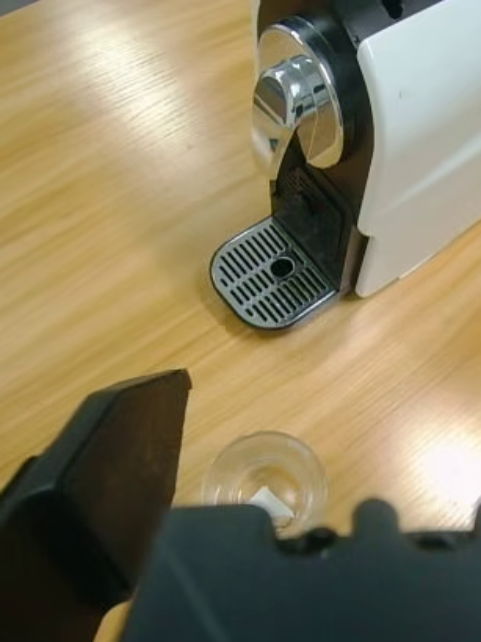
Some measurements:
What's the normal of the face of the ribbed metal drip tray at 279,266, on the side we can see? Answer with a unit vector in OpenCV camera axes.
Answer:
(-0.06, -0.39, -0.92)
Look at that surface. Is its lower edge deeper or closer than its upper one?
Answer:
closer
